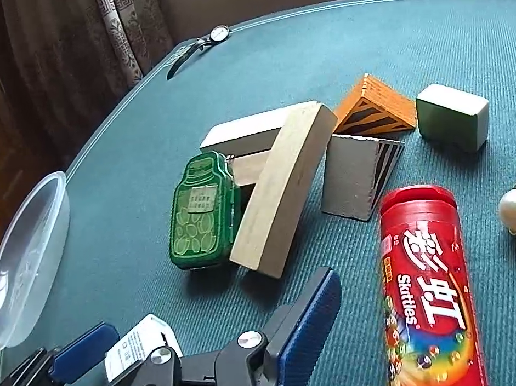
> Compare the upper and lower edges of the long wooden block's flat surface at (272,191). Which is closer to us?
lower
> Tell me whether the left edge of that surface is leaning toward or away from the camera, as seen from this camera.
away
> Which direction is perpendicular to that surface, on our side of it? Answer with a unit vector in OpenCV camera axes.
x=-0.77, y=-0.42, z=-0.48
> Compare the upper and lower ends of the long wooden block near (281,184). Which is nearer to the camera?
lower
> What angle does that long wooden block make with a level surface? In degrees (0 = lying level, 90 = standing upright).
18°
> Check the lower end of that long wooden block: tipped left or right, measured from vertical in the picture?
left
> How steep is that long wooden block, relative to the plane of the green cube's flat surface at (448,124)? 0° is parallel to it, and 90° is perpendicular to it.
65°
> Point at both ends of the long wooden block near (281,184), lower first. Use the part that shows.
(254,270) and (316,101)
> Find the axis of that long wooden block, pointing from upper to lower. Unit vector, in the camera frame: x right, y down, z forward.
x=-0.36, y=0.91, z=-0.19
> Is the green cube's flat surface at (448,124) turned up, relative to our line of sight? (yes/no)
no
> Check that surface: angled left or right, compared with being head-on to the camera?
left
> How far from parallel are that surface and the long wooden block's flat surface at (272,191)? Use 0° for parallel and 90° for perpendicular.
68°
